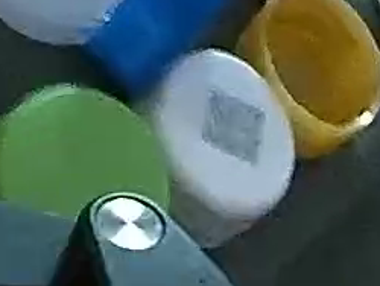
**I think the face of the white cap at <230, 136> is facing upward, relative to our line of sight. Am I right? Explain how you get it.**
Normal (right, down, forward): [0.62, -0.35, -0.70]
Result: Yep

